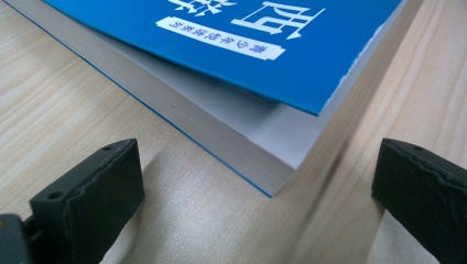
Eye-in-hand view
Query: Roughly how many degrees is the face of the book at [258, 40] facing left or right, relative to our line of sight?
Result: left by 3°
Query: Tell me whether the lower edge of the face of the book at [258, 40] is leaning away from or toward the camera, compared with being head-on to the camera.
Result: toward the camera
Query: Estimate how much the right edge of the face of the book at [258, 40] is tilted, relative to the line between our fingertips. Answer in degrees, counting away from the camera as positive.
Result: -5
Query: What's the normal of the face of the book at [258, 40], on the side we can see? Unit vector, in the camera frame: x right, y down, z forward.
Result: x=-0.08, y=-0.66, z=-0.74
